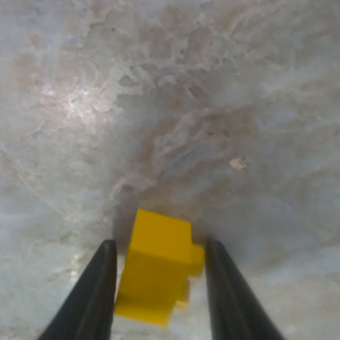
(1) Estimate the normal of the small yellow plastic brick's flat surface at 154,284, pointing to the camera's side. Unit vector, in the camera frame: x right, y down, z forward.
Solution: [-0.06, 0.47, -0.88]
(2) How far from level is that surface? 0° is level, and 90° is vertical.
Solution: 7 degrees
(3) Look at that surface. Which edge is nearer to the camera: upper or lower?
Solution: the upper edge
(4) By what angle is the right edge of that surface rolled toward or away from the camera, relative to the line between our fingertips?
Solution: toward the camera by 5 degrees
